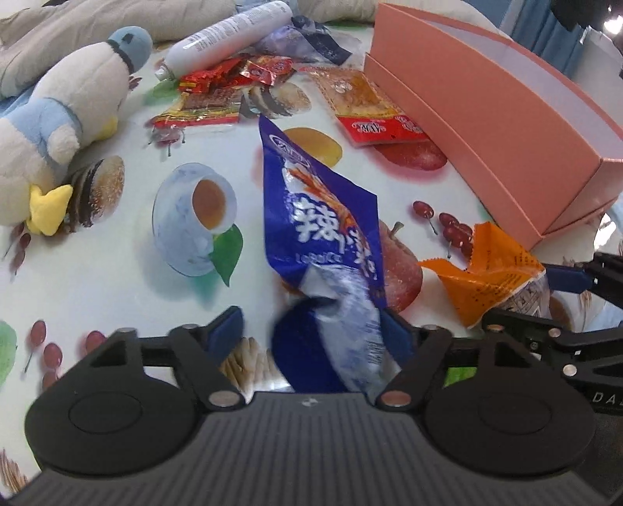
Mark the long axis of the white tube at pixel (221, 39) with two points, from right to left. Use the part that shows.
(290, 9) and (157, 77)
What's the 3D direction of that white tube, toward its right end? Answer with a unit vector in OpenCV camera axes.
[0.67, -0.70, 0.26]
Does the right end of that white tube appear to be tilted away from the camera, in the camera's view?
Yes.
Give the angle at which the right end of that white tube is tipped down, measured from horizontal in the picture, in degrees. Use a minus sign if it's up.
-27
